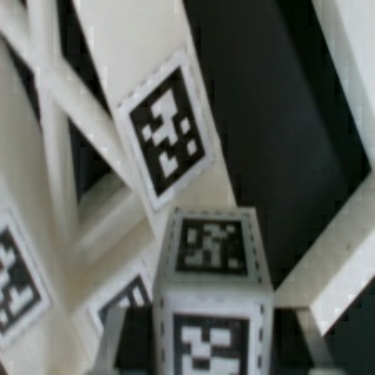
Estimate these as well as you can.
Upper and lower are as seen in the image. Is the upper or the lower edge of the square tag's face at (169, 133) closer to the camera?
The upper edge.
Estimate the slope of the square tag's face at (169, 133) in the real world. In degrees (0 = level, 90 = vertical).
1°.
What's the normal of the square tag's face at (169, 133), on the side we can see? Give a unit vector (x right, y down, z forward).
x=0.04, y=0.36, z=-0.93
